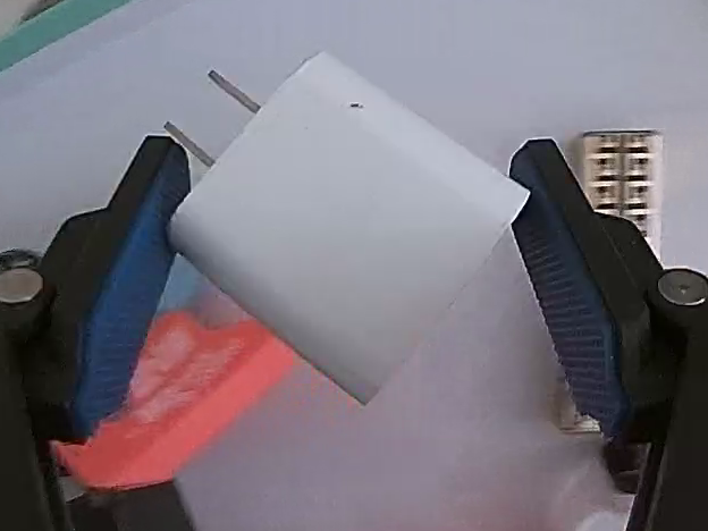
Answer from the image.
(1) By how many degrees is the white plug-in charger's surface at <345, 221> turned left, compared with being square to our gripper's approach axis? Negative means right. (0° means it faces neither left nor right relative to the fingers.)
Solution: 8
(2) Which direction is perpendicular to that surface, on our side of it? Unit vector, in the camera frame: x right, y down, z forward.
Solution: [-0.09, -0.06, -0.99]
